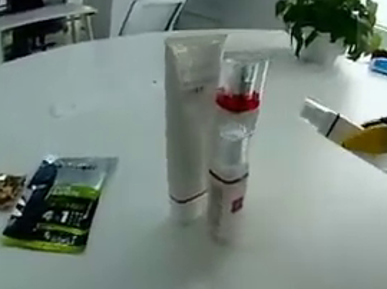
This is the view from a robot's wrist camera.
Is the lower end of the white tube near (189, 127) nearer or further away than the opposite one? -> further away
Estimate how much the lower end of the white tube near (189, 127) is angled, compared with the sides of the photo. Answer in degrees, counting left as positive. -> 3
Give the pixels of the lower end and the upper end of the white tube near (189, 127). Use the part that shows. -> (188, 222) and (197, 32)
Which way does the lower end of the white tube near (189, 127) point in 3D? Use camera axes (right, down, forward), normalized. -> [-0.03, 0.88, 0.47]
